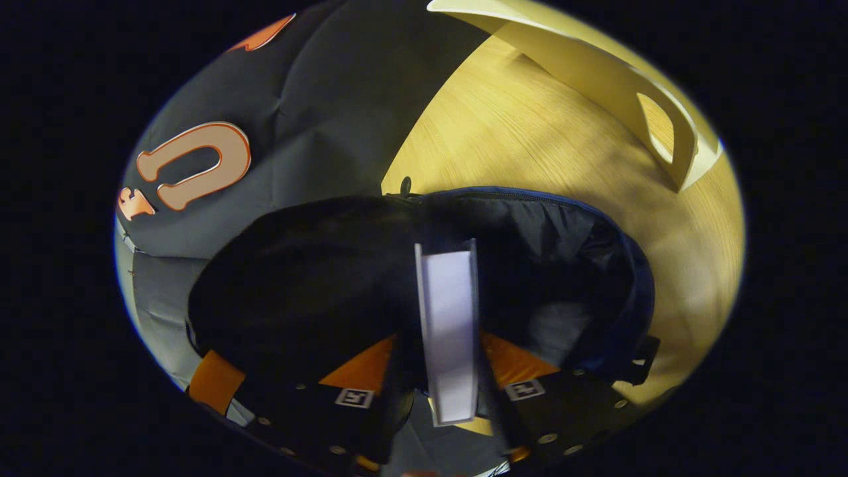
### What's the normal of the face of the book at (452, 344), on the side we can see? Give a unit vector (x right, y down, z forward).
[0.02, -0.11, -0.99]

